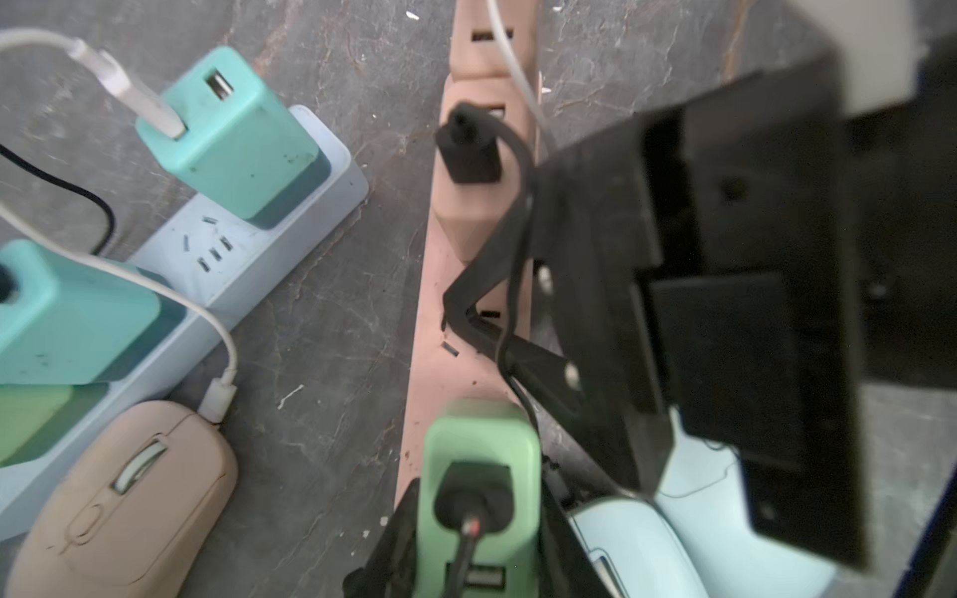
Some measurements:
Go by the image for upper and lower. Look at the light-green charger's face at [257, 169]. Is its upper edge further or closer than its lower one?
Closer

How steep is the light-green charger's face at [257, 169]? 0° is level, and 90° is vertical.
88°

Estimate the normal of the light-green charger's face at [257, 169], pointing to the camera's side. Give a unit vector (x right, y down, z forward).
[0.68, 0.69, -0.22]

